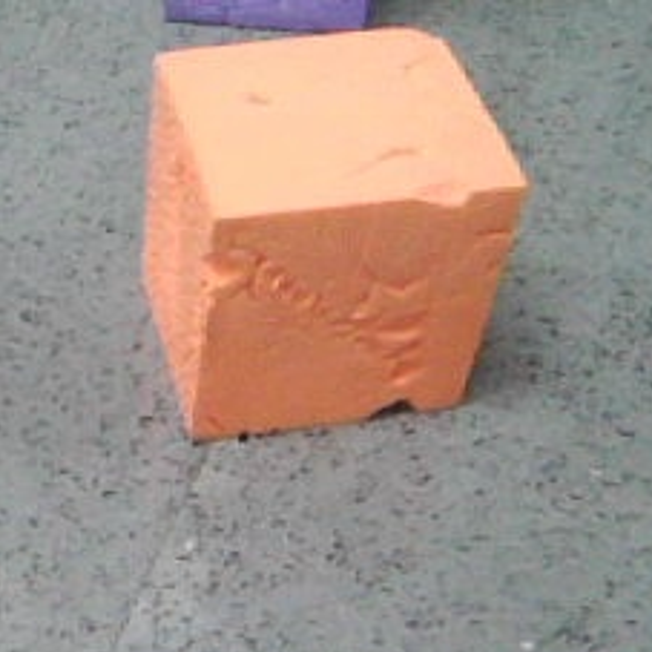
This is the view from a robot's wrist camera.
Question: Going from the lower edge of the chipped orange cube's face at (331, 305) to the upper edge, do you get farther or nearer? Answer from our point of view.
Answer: Nearer

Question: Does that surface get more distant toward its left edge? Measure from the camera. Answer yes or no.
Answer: No

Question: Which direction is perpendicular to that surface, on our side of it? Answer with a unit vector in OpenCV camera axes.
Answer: [0.29, 0.64, -0.71]

